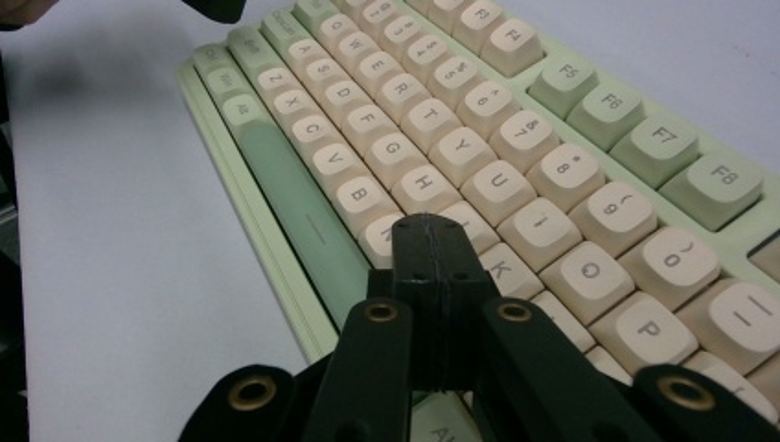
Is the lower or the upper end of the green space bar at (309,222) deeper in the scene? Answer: Upper.
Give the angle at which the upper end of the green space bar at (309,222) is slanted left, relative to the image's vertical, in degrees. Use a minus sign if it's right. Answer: 30
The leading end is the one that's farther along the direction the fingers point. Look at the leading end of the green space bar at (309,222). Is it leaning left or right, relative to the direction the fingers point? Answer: Left.
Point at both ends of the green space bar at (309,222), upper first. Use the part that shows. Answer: (254,126) and (362,315)
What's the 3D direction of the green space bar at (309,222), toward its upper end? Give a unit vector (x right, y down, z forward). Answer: [-0.50, -0.70, 0.51]
